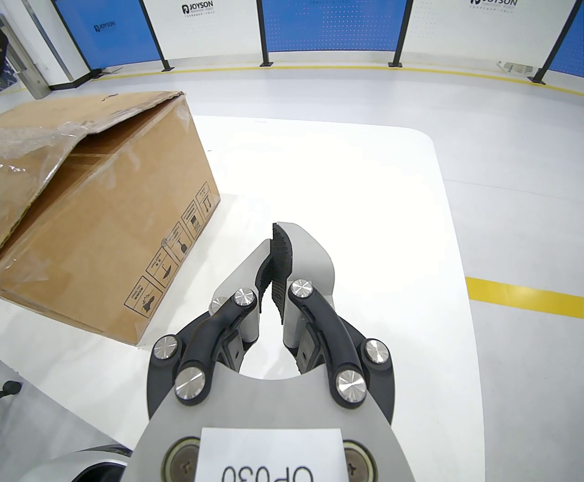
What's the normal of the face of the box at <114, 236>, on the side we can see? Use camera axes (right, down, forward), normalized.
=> [0.97, 0.19, -0.14]
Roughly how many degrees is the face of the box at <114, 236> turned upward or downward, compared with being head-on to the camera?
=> down by 14 degrees
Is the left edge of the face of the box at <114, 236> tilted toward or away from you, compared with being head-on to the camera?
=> toward
